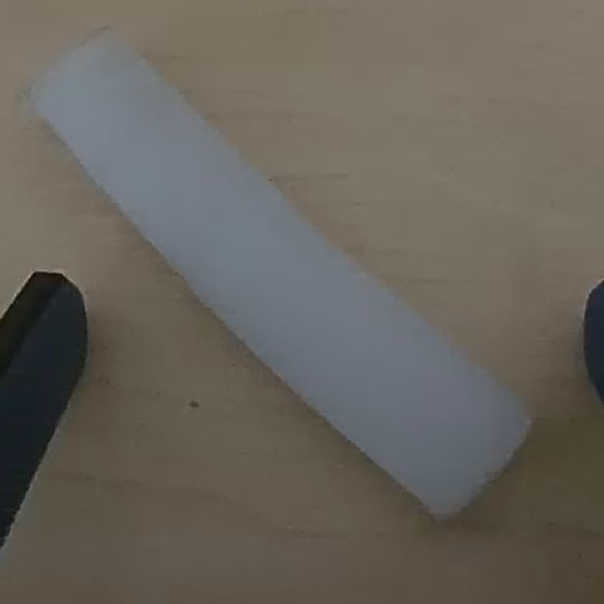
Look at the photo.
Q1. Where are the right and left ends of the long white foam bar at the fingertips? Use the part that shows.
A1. (495, 478) and (62, 55)

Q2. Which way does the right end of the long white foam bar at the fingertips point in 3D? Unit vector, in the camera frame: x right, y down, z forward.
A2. x=0.68, y=0.67, z=-0.30

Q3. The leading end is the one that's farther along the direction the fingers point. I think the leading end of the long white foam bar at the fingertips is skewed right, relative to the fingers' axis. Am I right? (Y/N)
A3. N

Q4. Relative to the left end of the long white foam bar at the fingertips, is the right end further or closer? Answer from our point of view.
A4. Closer

